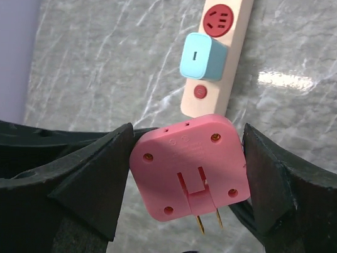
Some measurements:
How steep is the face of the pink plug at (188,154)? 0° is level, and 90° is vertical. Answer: 37 deg
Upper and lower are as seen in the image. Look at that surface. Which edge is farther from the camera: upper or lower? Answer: lower
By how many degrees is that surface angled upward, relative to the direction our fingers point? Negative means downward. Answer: 34
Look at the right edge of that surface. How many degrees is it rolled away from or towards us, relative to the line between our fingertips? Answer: 0 deg
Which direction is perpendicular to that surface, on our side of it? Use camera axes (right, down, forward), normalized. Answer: (-0.11, 0.38, -0.92)
